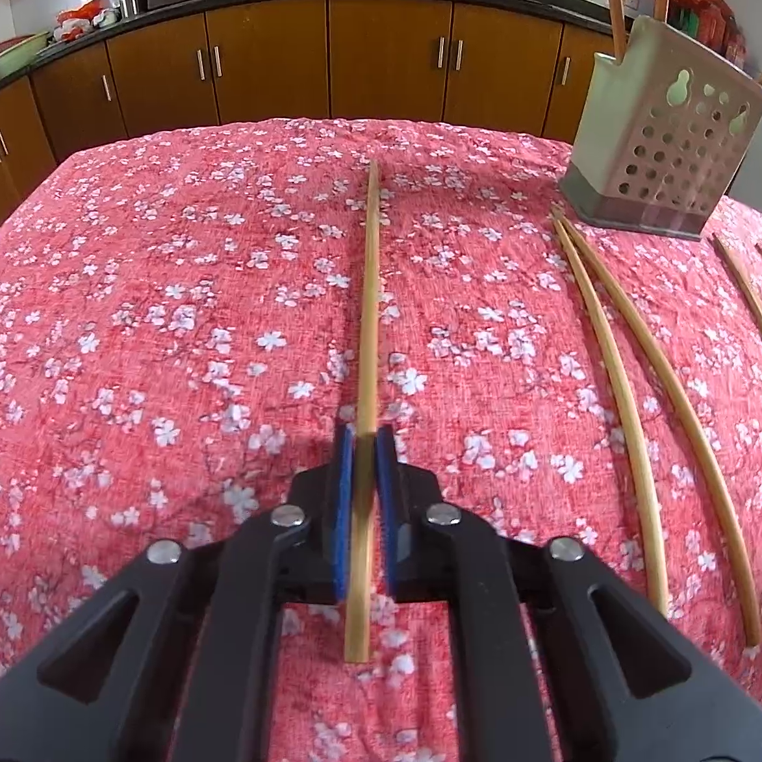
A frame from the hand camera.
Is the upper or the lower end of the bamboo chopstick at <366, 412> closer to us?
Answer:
The lower end.
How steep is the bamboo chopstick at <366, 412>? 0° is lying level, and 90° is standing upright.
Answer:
0 deg.
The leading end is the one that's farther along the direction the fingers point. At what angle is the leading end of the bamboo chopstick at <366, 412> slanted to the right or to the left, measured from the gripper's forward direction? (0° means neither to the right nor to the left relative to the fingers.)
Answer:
To the right by 3 deg.
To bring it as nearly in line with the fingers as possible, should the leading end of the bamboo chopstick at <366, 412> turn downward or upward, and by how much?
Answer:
Turn it downward by 36 deg.
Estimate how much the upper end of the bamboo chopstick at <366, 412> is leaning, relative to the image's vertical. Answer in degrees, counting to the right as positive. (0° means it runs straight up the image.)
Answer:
2
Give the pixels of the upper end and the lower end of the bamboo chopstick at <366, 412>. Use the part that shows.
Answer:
<374, 158> and <357, 662>
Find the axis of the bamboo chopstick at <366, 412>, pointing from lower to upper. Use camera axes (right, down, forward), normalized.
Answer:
x=0.01, y=-0.84, z=0.54
